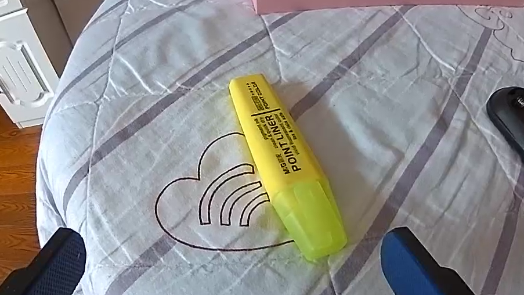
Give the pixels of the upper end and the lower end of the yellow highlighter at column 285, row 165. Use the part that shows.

column 241, row 75 and column 327, row 257

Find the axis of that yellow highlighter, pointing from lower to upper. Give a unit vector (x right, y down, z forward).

x=-0.33, y=-0.74, z=0.58

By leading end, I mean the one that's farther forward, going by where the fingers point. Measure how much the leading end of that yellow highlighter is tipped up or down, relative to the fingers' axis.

32° up

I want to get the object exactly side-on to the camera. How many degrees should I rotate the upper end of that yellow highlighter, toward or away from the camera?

turn it 34° toward the camera

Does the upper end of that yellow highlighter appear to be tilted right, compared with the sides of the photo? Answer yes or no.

no

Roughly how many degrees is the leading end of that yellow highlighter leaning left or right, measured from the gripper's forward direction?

19° left

